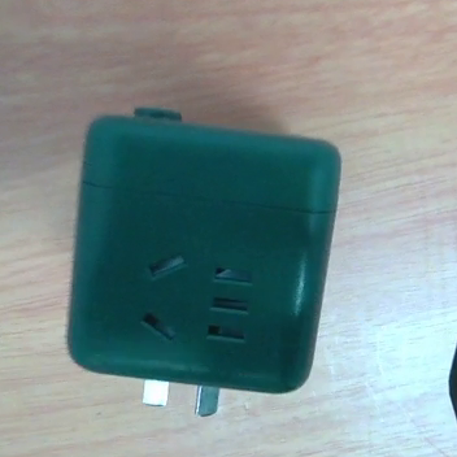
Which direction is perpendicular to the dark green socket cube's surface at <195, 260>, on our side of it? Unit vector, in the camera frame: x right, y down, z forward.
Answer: x=0.01, y=0.20, z=-0.98
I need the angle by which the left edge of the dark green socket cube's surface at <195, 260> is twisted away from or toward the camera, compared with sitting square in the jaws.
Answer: 0 degrees
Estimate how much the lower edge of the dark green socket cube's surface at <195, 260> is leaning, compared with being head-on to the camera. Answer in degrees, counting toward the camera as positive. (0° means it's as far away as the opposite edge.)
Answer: -15
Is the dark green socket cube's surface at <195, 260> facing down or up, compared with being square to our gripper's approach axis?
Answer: Up
